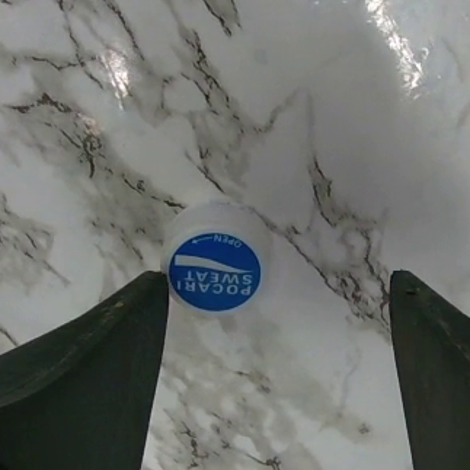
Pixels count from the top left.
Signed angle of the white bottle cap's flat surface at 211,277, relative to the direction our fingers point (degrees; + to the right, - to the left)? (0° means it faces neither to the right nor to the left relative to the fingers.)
7

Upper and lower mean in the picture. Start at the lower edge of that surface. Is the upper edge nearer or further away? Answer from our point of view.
Nearer.

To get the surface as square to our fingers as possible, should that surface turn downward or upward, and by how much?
Turn it downward by 22 degrees.

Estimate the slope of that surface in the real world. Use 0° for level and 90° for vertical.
3 degrees.

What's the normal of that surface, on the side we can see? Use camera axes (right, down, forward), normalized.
(0.02, 0.50, -0.87)

